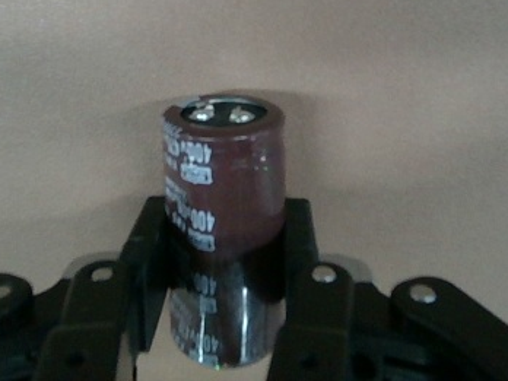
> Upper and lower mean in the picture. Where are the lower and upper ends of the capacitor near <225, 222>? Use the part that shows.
<231, 366> and <220, 95>
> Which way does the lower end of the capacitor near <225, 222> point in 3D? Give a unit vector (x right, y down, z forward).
[0.03, 0.93, 0.38]
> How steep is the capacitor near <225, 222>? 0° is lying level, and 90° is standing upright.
2°
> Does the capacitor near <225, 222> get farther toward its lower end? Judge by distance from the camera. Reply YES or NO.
YES
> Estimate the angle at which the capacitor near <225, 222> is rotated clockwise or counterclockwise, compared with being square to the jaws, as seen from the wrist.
CCW by 1°
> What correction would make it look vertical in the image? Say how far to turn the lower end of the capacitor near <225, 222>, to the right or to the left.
turn it left by 2°
